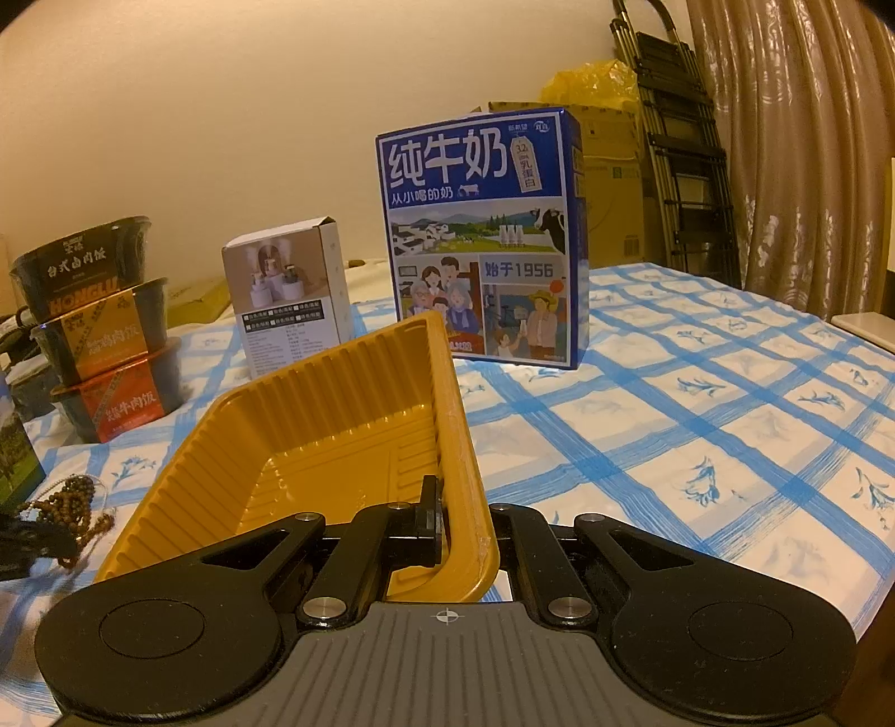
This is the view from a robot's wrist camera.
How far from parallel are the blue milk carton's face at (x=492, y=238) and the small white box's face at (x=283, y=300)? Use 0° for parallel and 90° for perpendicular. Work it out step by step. Normal (right, down, forward): x=-0.45, y=0.36, z=-0.82
Other normal: x=0.09, y=0.35, z=-0.93
Result: 32 deg.
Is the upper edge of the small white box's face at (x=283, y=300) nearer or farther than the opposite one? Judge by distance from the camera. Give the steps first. Normal (right, down, forward): x=0.09, y=0.35, z=-0.93
Result: Nearer.
